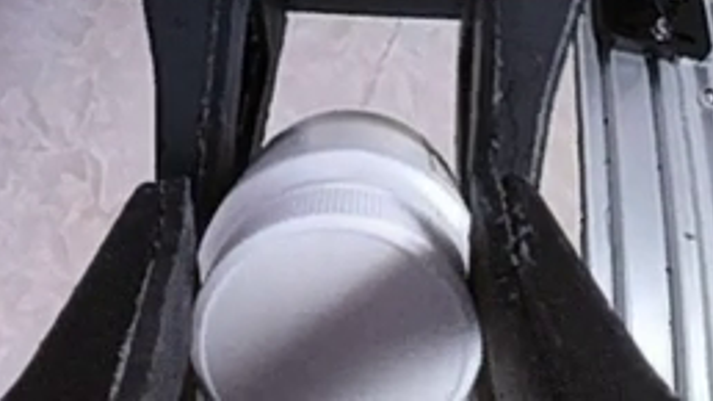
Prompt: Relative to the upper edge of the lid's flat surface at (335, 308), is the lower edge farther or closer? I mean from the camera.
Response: farther

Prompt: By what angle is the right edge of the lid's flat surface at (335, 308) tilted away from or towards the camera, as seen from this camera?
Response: away by 2°

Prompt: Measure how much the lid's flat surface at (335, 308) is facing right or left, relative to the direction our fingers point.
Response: right by 2°

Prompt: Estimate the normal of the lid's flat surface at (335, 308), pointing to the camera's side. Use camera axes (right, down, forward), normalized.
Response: (0.05, 0.28, -0.96)

